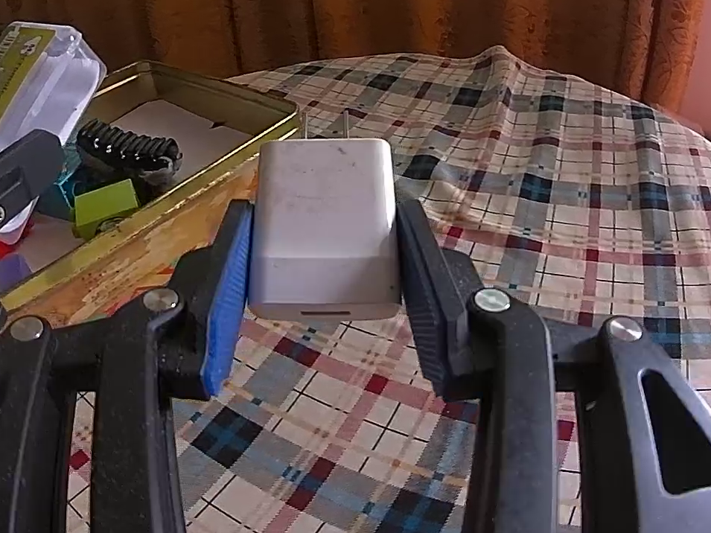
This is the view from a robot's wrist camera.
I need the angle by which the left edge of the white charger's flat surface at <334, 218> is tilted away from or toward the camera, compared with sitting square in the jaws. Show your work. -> Normal (right, down, forward): [0.07, -0.29, -0.95]
Line between the fingertips: [1.00, -0.01, 0.08]
Result: 0°
